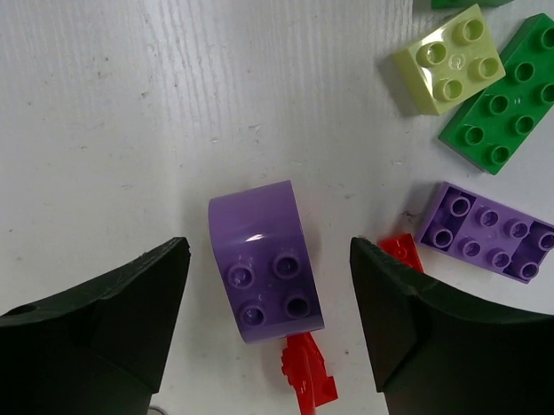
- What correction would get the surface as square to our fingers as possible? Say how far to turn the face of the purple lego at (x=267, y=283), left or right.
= Turn it left by 1°.
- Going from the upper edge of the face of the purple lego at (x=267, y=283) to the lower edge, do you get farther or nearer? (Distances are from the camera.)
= Farther.
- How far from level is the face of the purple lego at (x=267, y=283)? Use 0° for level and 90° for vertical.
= 1°.
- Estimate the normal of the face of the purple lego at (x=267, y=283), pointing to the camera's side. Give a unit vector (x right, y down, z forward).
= x=0.01, y=0.31, z=-0.95
